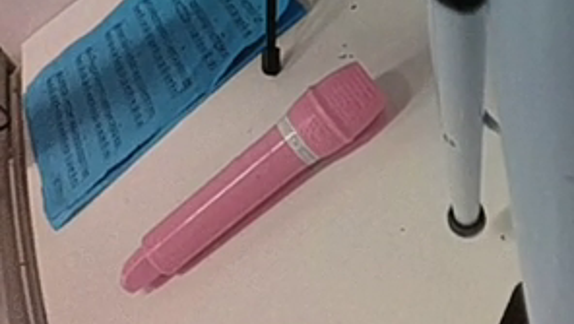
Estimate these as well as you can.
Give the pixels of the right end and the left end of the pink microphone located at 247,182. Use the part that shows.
373,79 and 122,287

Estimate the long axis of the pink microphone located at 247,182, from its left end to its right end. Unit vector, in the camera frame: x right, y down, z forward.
x=0.76, y=-0.62, z=-0.20

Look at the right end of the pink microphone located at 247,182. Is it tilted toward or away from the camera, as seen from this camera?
toward

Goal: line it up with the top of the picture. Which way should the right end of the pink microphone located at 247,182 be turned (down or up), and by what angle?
turn it down by 40 degrees

